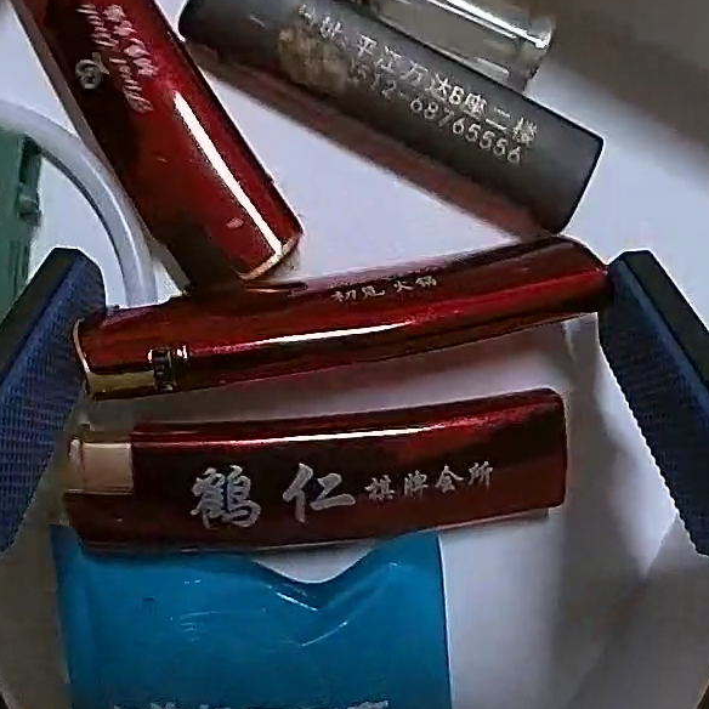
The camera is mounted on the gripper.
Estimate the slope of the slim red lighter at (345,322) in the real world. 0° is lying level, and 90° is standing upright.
2 degrees
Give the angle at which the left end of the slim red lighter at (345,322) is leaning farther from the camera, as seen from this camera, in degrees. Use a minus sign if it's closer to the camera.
-7
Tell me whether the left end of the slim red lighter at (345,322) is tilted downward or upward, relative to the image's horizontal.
down
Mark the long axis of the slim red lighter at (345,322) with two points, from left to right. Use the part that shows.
(80,356) and (606,265)
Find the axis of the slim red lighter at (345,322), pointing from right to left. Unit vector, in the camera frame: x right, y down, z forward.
x=-0.98, y=0.18, z=-0.11
